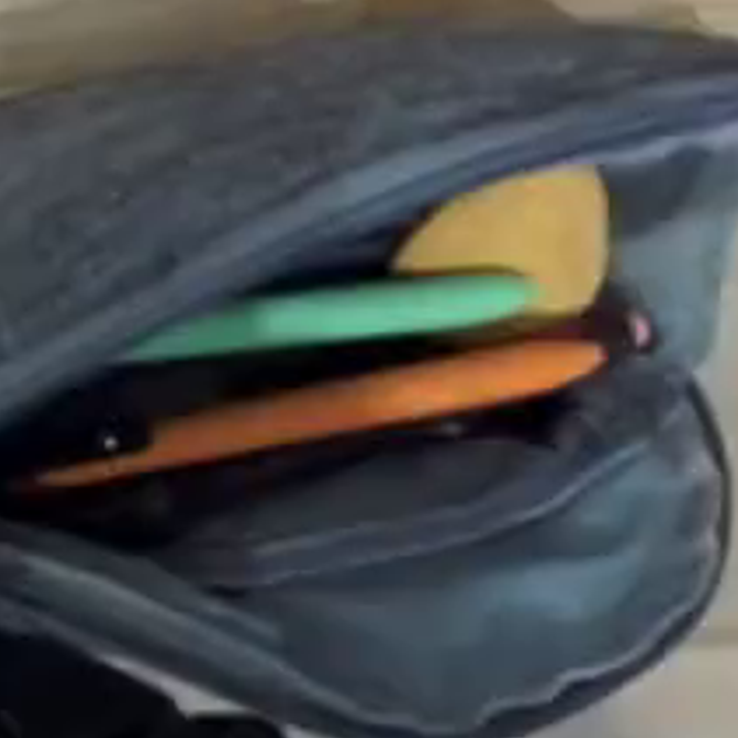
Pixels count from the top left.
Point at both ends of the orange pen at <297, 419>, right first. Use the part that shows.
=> <603, 350> and <28, 481>
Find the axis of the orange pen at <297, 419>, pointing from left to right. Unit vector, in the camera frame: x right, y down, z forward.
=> (0.95, -0.21, 0.24)
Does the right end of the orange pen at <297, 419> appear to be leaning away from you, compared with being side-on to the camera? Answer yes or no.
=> Yes
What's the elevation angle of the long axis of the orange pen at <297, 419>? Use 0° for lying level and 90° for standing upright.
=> 2°
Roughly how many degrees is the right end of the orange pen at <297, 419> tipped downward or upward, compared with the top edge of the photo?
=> Up by 13°
